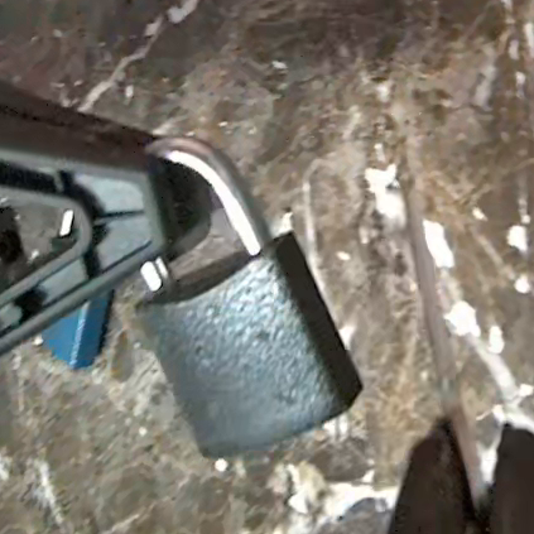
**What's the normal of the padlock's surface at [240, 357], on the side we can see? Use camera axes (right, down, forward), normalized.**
[-0.47, 0.34, -0.81]

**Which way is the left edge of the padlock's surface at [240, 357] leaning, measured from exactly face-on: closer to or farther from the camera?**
farther

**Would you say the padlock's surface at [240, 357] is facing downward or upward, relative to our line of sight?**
down

